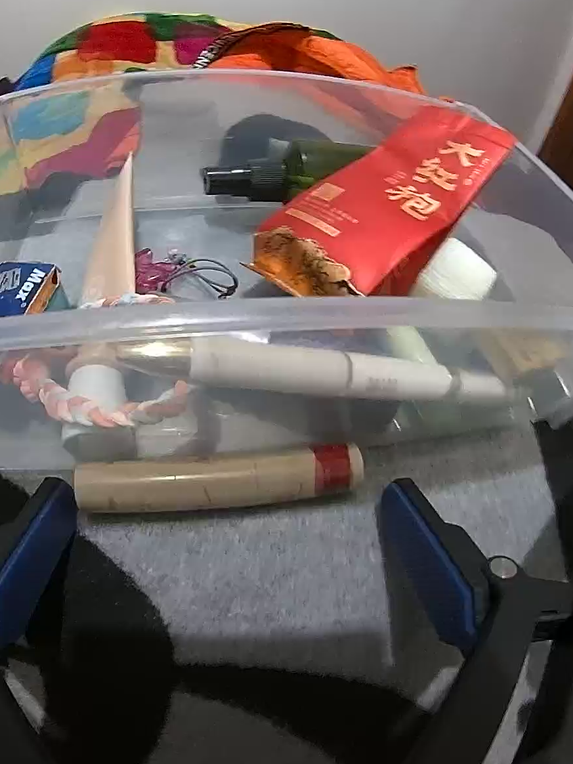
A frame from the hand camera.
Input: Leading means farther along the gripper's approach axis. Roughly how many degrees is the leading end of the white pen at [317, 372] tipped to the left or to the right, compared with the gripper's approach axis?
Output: Right by 75°
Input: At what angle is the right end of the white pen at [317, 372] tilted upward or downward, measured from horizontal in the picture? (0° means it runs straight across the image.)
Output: Down by 6°
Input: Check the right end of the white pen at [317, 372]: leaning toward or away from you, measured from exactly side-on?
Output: Away
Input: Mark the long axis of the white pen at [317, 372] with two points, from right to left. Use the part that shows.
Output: [515, 392] and [116, 354]
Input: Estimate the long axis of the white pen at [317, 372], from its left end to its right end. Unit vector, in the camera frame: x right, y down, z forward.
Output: [0.90, 0.07, 0.43]
